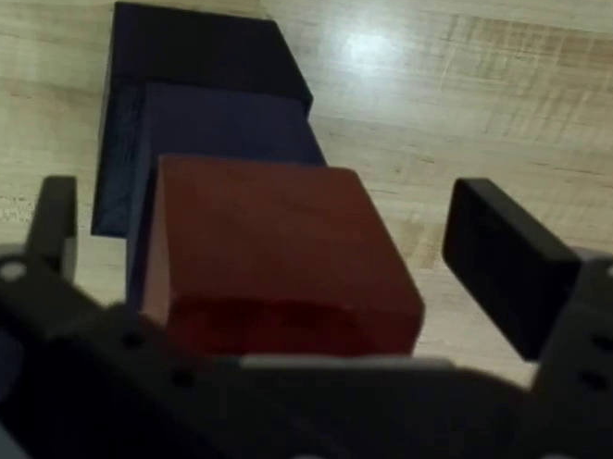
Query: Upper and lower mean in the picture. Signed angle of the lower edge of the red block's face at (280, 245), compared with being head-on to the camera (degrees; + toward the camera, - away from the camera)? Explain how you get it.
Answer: Normal (right, down, forward): x=0.22, y=-0.78, z=-0.59
Result: 51
